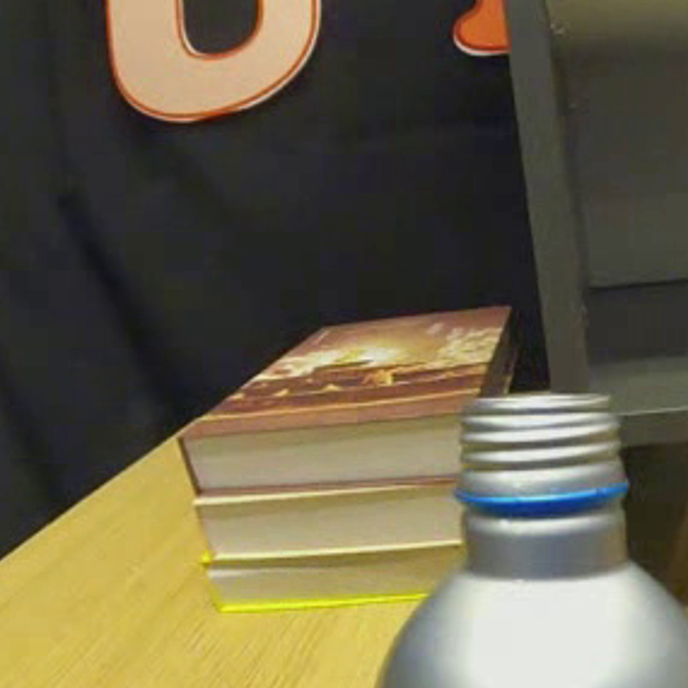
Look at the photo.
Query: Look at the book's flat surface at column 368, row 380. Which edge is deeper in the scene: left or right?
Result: left
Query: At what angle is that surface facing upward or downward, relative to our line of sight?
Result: up by 73 degrees
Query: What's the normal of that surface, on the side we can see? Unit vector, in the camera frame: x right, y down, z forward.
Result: [-0.21, -0.95, -0.23]
